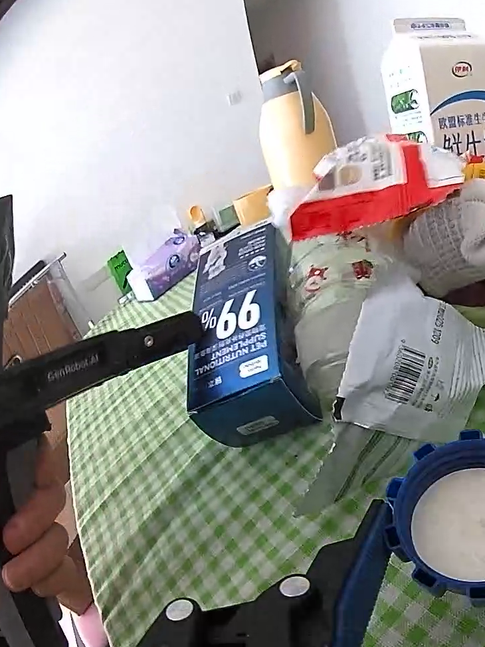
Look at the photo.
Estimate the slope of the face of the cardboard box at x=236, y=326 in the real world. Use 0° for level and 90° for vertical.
24°.
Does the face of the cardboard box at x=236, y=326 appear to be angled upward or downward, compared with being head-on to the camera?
Upward.
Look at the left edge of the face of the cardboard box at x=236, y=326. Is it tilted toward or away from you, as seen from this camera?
Away from me.
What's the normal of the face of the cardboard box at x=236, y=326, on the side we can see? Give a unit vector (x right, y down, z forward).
(-0.52, -0.55, -0.65)
